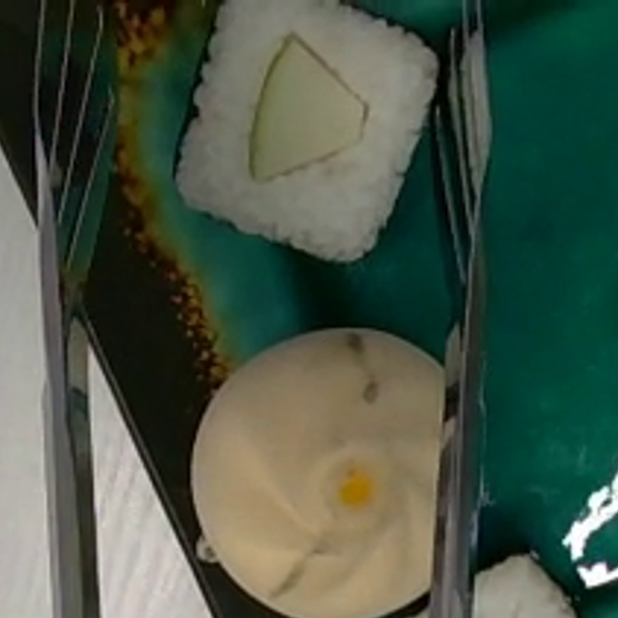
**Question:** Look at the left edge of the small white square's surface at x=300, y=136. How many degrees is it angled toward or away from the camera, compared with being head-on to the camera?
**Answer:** away from the camera by 2 deg

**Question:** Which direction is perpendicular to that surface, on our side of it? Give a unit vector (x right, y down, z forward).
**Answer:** [-0.02, 0.15, -0.99]

